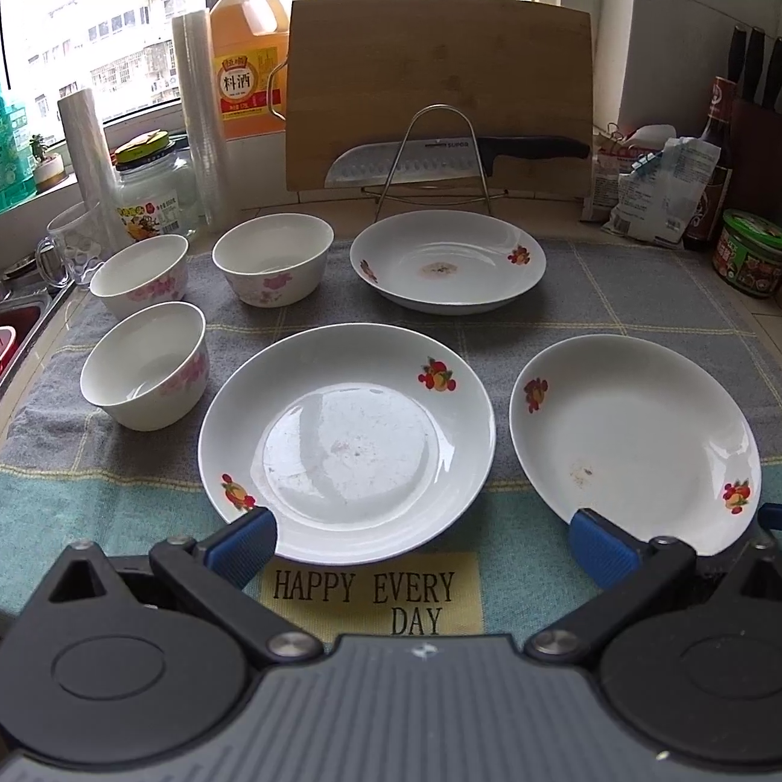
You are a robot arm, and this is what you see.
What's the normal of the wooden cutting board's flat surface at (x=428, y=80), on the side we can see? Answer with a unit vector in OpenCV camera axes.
(-0.03, 0.41, -0.91)

